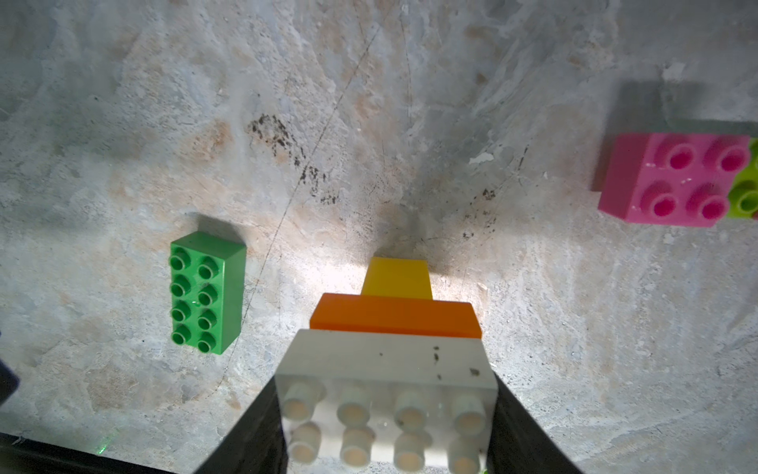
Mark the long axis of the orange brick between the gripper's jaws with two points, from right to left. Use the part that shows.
(480, 321) and (311, 311)
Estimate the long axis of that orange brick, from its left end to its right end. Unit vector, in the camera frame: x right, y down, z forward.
(1.00, 0.04, -0.09)
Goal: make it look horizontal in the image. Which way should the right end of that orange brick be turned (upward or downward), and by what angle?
Turn it 3 deg up
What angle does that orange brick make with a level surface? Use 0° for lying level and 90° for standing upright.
1 deg
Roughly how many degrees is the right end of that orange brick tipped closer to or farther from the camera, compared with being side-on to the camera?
1 deg closer
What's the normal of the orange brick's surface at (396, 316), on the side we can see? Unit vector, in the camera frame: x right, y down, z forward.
(0.01, -0.93, -0.37)
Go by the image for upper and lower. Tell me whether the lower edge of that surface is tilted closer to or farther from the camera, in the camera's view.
Closer
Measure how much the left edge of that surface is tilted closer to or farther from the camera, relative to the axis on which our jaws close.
1 deg closer
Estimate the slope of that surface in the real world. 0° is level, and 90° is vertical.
89 deg
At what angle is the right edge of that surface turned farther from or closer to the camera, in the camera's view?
4 deg farther
